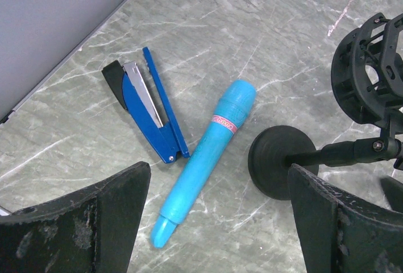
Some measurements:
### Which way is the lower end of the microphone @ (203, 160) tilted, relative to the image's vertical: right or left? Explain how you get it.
Ends: lower (153, 246); upper (248, 82)
Result: left

